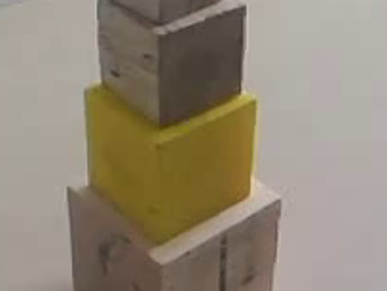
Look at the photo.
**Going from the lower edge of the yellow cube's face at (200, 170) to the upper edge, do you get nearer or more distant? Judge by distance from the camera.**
Nearer.

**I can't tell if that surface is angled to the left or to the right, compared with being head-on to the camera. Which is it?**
Right.

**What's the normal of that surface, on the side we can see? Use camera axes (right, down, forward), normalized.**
[0.62, 0.45, -0.64]

